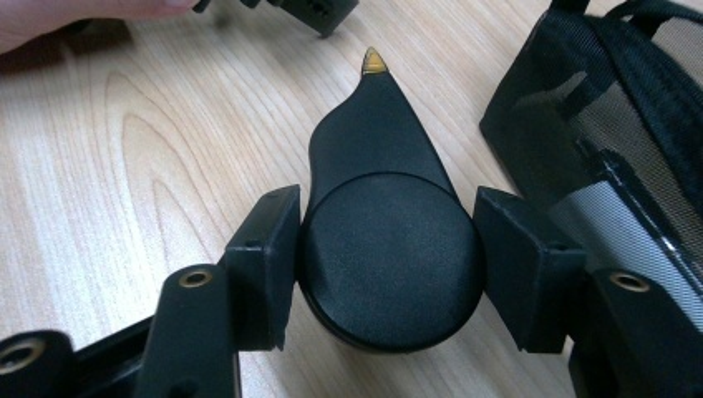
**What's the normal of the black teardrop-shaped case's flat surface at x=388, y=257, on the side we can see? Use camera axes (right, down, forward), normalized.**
(0.00, -0.40, -0.92)

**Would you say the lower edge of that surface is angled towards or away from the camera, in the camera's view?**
Towards

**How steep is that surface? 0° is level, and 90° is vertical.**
5°

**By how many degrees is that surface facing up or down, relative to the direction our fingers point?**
Up by 41°

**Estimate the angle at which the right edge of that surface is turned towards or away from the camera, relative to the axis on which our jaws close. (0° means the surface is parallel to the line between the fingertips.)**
0°

